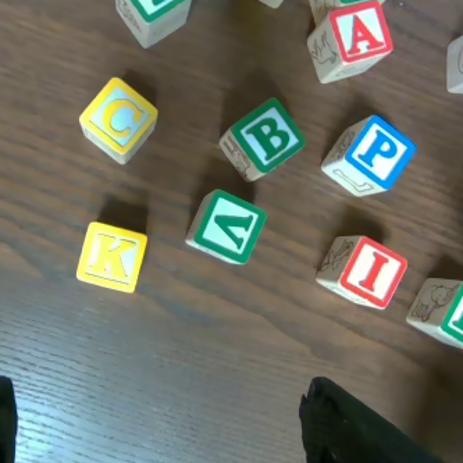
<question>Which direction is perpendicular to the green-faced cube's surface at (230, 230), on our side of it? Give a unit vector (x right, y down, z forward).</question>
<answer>(0.22, -0.03, -0.97)</answer>
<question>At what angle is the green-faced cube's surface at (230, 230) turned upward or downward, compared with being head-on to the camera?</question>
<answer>Up by 2 degrees.</answer>
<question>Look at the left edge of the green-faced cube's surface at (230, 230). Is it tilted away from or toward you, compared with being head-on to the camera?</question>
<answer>Toward.</answer>
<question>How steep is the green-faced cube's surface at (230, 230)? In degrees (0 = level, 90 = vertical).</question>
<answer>1 degree.</answer>
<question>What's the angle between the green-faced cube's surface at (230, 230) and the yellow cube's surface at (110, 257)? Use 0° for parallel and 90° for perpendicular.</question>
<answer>1 degree.</answer>
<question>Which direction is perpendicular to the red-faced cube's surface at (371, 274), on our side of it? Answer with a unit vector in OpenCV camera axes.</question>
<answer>(0.22, -0.03, -0.98)</answer>
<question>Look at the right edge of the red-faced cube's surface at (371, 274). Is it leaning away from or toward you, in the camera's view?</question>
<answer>Away.</answer>
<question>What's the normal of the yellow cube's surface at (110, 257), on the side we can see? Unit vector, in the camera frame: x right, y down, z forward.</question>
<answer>(0.22, -0.01, -0.97)</answer>
